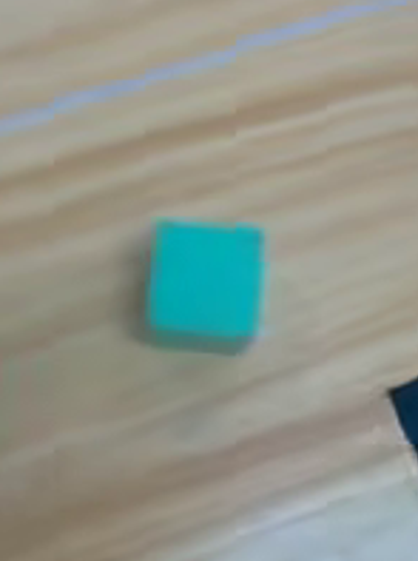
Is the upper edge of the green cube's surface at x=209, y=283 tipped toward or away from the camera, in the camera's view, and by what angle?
14 deg away
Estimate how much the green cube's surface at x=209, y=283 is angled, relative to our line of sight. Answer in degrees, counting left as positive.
-3
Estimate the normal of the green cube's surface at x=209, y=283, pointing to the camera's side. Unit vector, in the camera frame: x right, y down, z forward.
[0.06, -0.25, -0.97]
